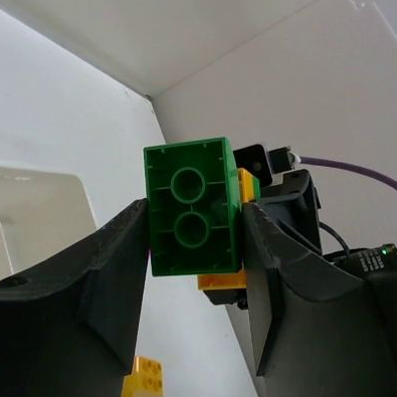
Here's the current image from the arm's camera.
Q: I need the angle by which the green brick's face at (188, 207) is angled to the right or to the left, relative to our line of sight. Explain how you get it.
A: Normal (right, down, forward): [-0.16, -0.05, -0.99]
Result: left by 10 degrees
